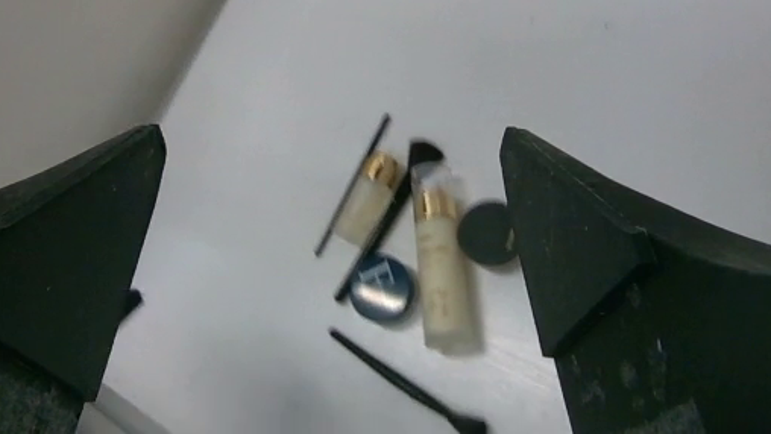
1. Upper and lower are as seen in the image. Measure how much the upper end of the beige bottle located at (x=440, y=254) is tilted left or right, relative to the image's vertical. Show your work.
Ends: upper (x=431, y=163); lower (x=450, y=354)
Result: left by 6°
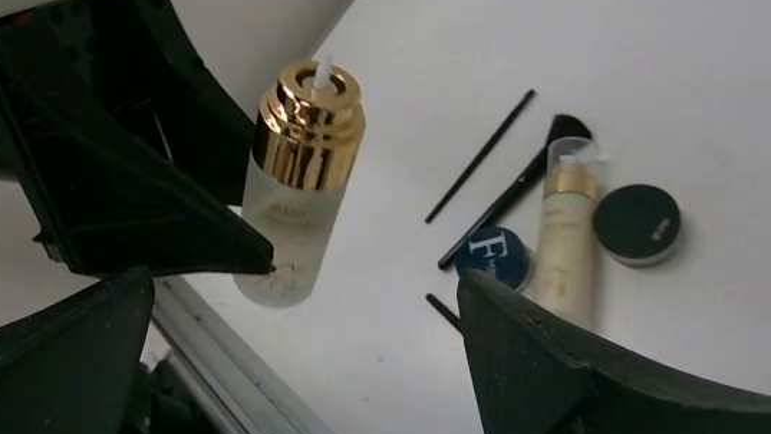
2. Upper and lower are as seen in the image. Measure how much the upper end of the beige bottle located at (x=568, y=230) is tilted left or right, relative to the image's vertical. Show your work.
Ends: upper (x=571, y=137); lower (x=564, y=324)
Result: right by 2°
